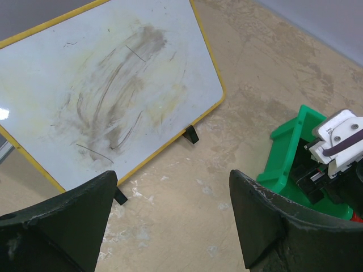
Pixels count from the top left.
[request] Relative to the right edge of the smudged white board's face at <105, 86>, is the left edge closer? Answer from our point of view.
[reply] Yes
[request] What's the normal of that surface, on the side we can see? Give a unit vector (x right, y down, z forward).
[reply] [0.54, 0.20, -0.82]
